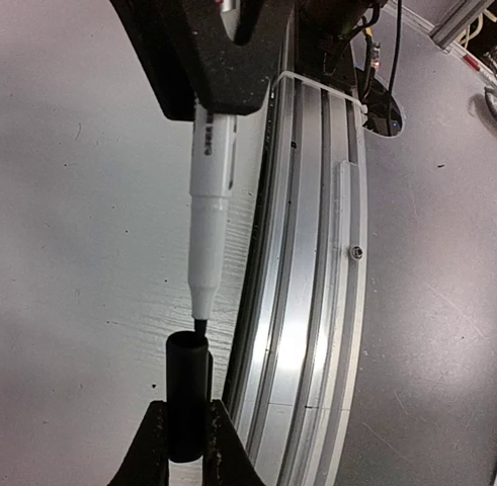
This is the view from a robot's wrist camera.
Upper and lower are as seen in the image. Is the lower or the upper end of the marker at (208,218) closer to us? Upper.
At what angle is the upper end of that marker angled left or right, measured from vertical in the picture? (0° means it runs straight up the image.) 4 deg right.
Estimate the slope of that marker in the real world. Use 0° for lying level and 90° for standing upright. 28 deg.
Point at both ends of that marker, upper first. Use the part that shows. (216,104) and (199,332)
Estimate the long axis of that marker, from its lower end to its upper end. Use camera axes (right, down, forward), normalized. [0.10, -0.98, -0.19]
